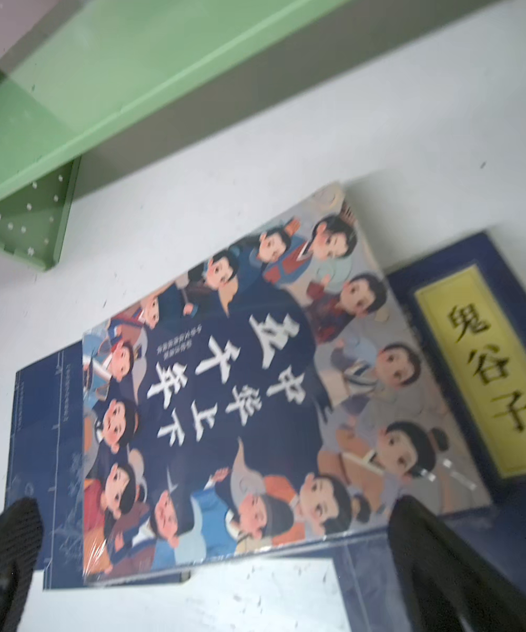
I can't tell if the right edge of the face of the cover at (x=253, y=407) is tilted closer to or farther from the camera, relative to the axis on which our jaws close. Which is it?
Closer to the camera.
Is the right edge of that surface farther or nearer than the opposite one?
Nearer.
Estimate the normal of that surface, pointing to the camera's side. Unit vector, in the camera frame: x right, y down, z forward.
[-0.44, -0.31, -0.85]
